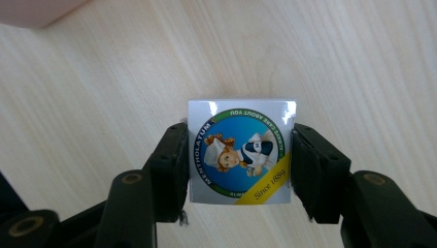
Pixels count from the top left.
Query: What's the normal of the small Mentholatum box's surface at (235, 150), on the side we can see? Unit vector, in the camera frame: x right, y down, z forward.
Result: (-0.04, 0.10, -0.99)
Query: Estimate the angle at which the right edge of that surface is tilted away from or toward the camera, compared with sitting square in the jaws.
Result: 2 deg toward
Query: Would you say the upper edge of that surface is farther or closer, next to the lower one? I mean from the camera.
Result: Closer
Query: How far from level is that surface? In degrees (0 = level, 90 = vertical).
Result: 6 deg
